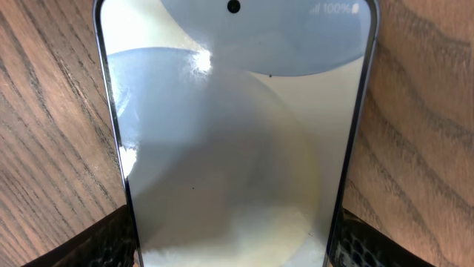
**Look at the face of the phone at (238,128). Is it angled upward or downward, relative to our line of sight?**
Down

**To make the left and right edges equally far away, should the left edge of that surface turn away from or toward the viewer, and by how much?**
Turn it toward the viewer by 2 degrees

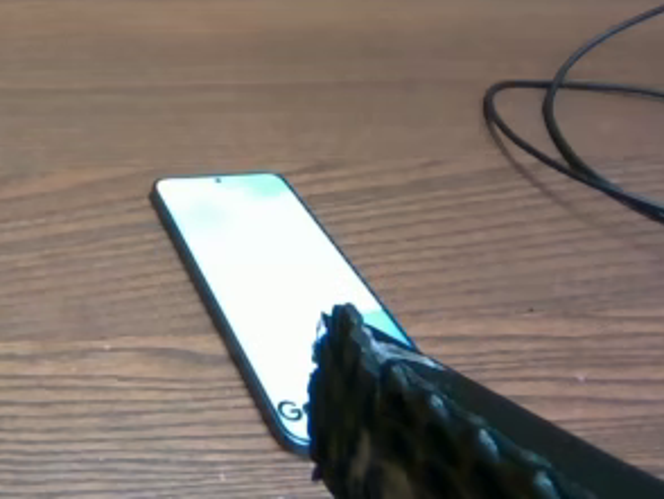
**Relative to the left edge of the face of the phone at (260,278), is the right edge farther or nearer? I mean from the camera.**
Farther

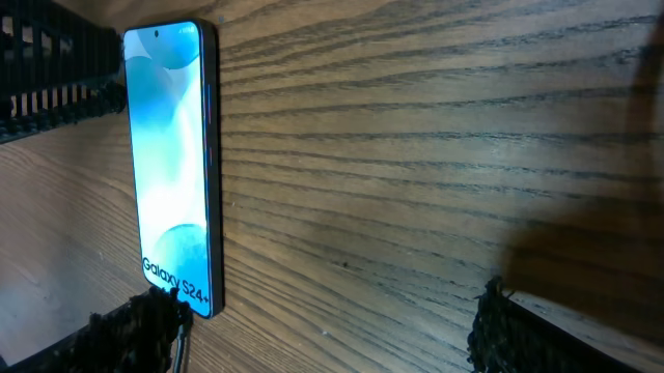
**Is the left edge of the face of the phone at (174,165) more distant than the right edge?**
Yes

